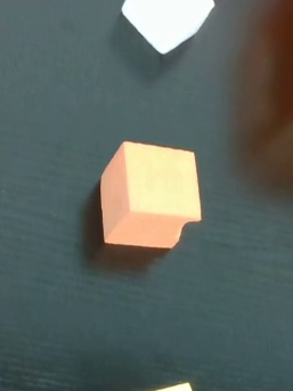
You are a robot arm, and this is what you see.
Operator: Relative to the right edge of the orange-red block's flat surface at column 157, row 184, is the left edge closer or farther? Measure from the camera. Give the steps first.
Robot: Normal (right, down, forward): (0.36, -0.46, -0.81)
Result: closer
